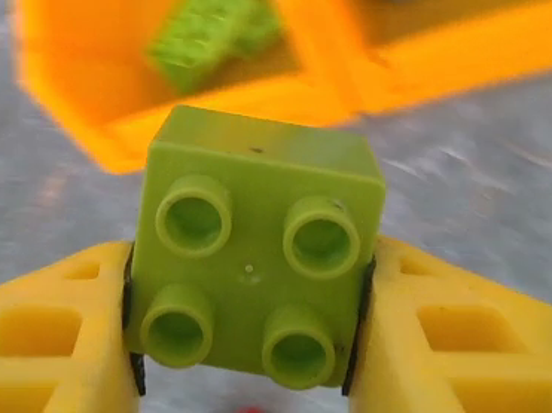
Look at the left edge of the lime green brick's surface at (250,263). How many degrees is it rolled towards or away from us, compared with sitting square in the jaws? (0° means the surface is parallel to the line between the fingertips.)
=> away by 3 deg
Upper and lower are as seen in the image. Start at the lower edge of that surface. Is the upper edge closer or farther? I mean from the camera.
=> closer
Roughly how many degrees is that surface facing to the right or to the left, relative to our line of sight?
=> left by 3 deg
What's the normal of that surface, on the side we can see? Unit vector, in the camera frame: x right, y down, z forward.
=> [-0.01, 0.35, -0.94]
